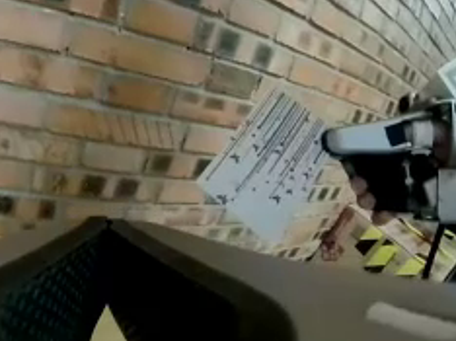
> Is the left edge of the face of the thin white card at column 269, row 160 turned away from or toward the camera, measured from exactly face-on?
Toward
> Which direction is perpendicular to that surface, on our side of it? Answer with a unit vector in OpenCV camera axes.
[0.18, -0.07, -0.98]
